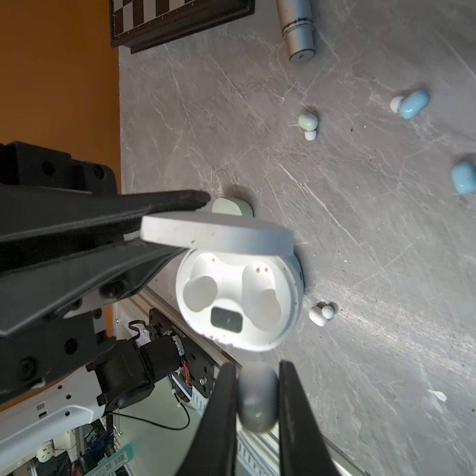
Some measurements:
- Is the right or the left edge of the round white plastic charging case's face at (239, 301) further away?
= Left.
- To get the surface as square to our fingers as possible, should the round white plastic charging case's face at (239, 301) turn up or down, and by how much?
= Turn it down by 37°.
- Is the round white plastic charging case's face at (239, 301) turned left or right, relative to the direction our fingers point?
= Left.
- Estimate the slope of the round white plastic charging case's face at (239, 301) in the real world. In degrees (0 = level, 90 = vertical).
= 24°.
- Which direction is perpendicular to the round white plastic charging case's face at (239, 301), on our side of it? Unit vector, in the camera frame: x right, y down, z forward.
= [-0.46, -0.08, -0.88]
